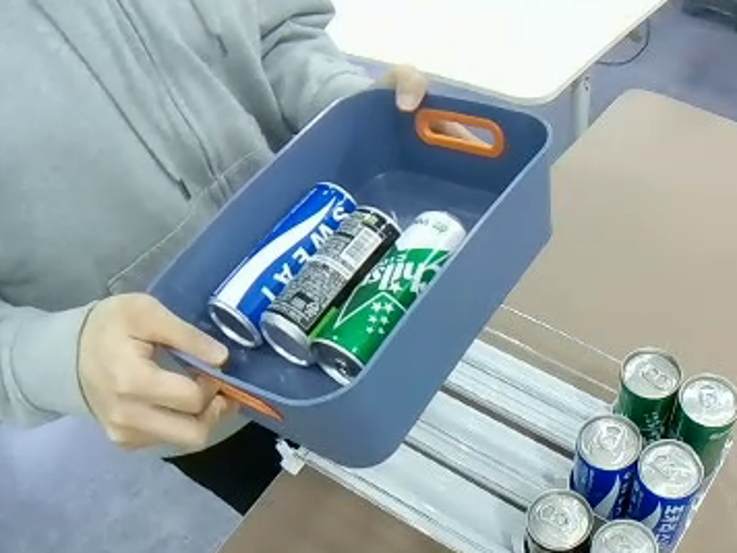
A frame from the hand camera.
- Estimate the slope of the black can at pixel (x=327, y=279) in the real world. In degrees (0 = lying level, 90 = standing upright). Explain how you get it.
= Ends: upper (x=386, y=214); lower (x=269, y=346)
Axis, lower to upper (right, down, forward): (0.60, -0.69, 0.39)
Up: (-0.19, -0.67, -0.72)
Result: 4°.
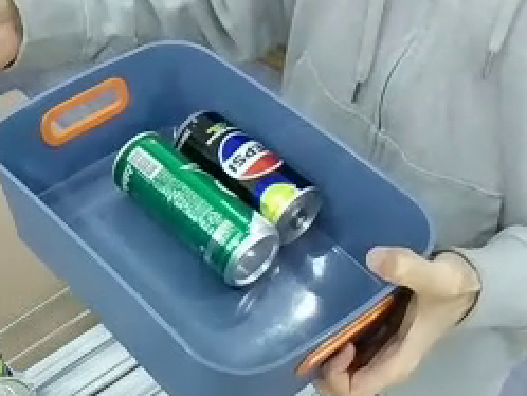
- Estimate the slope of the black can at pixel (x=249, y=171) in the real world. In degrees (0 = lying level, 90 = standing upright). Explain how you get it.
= Ends: left (x=184, y=121); right (x=314, y=222)
Axis, right to left (right, down, forward): (-0.71, -0.56, 0.41)
Up: (0.05, -0.69, -0.72)
Result: 3°.
